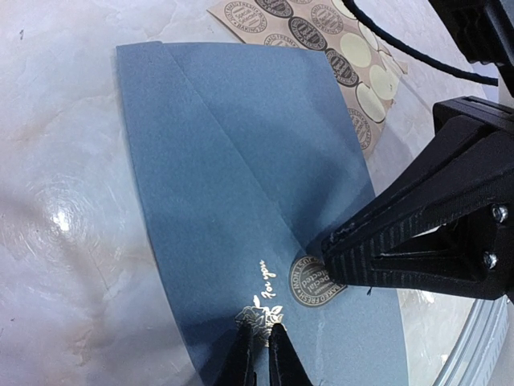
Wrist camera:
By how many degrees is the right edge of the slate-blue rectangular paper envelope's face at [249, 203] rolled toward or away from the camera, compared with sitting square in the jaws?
28 degrees away from the camera.

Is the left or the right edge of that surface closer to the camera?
The left edge.

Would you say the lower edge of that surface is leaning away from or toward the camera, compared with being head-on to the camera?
Toward the camera.

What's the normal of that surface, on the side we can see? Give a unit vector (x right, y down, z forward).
[0.45, -0.19, -0.87]

